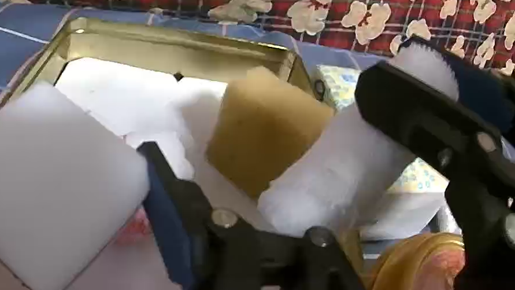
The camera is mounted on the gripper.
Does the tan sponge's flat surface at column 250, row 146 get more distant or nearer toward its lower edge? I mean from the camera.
More distant.
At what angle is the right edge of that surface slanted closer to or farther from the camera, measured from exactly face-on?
Closer by 36°.
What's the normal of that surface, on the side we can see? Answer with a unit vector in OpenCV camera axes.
[-0.53, 0.35, -0.77]
